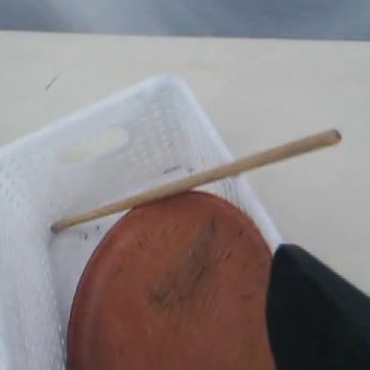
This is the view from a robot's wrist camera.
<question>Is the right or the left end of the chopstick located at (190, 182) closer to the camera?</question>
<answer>Right</answer>
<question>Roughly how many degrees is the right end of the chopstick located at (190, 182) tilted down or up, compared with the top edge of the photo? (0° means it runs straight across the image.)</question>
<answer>Up by 18°</answer>
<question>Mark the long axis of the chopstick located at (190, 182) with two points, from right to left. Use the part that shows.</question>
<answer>(340, 133) and (51, 229)</answer>
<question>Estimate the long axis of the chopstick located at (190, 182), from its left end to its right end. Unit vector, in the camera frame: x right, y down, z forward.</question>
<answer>(0.73, -0.25, -0.64)</answer>
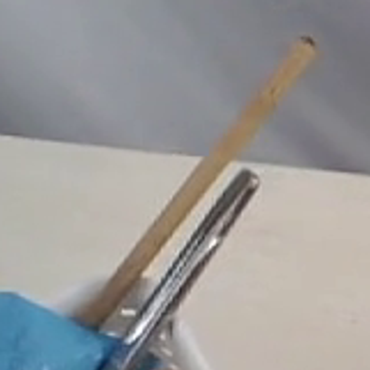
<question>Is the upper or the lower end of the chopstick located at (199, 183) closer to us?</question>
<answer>Upper</answer>
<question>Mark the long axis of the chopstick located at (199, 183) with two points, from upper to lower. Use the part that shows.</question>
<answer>(312, 40) and (86, 326)</answer>
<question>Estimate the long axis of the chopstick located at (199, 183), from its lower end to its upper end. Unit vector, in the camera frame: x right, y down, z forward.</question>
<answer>(0.59, -0.75, -0.31)</answer>
